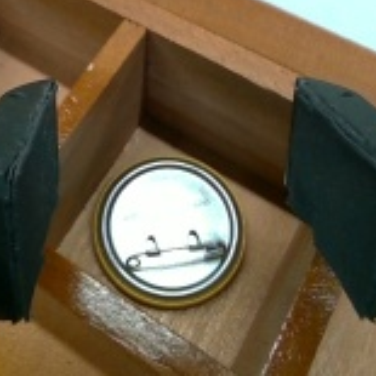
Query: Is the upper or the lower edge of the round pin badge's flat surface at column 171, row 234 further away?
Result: The upper edge.
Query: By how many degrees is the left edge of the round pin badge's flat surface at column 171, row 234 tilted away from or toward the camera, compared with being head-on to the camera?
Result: Toward the camera by 2 degrees.
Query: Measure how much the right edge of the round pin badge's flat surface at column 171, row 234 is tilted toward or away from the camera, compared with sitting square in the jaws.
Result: Toward the camera by 3 degrees.
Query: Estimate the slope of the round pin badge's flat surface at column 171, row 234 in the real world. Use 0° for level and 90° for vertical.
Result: 1 degree.
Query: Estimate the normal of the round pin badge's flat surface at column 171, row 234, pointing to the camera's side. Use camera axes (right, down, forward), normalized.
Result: x=0.06, y=-0.30, z=-0.95
